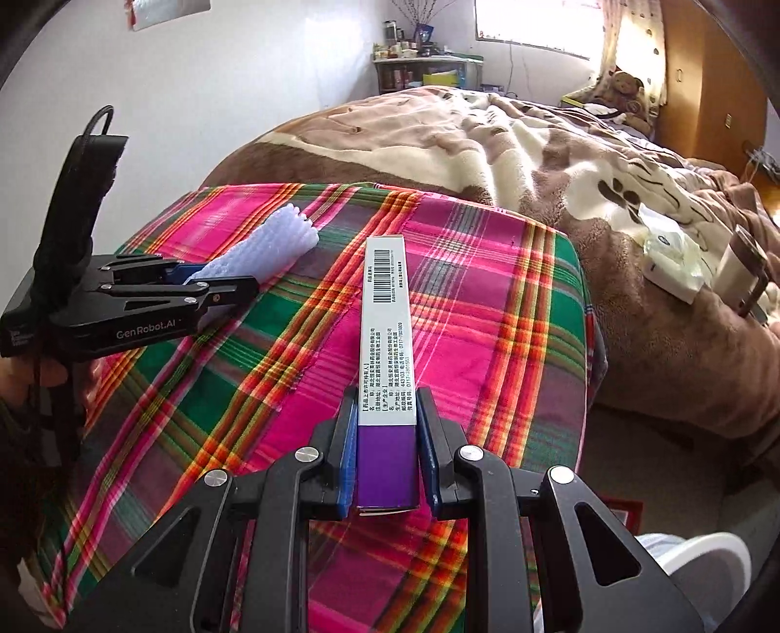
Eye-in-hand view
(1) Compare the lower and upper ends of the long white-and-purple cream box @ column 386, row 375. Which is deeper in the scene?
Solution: upper
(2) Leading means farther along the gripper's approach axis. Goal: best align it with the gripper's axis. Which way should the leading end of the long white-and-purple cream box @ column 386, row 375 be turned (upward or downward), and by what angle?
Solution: turn it 43 degrees down
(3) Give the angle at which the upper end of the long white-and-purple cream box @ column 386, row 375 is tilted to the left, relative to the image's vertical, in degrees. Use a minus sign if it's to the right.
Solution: 2
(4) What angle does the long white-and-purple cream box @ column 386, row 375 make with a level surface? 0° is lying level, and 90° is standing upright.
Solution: 6 degrees
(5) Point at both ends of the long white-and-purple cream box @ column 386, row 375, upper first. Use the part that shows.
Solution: column 382, row 235 and column 390, row 513
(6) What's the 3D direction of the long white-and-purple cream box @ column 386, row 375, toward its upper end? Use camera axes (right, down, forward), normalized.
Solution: (-0.03, -0.83, 0.55)
